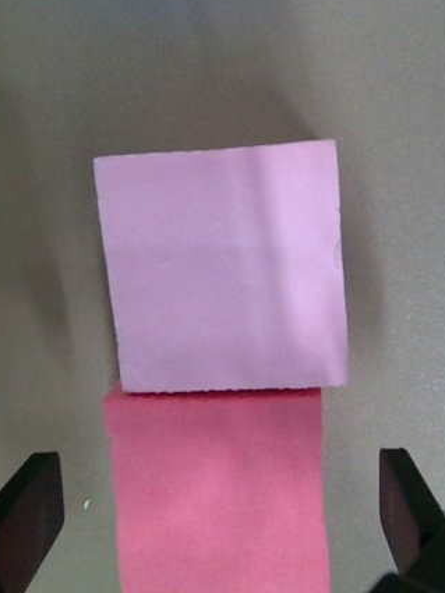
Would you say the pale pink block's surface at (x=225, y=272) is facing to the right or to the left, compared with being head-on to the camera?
to the left
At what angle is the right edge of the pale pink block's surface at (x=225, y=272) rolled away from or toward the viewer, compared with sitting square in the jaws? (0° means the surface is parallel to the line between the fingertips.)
7° toward the viewer
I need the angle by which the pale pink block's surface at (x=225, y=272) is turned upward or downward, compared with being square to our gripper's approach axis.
2° downward
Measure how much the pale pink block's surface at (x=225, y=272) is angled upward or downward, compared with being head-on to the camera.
10° downward
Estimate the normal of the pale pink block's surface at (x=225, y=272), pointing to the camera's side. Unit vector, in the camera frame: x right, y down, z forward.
(-0.17, 0.22, -0.96)
